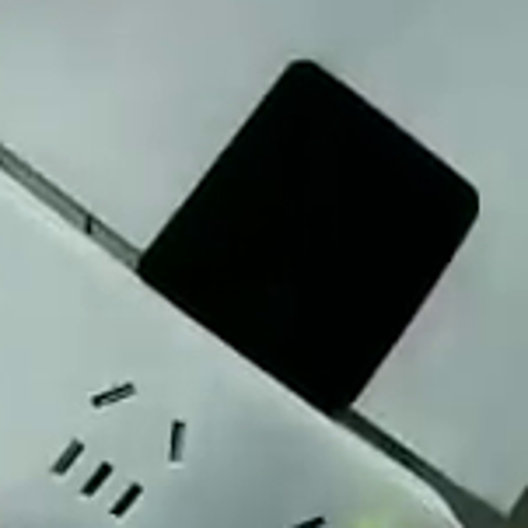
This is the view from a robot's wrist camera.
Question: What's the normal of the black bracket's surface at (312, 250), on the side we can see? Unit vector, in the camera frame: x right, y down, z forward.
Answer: [0.16, -0.05, -0.99]

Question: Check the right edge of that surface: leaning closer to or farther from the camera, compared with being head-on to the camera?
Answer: farther

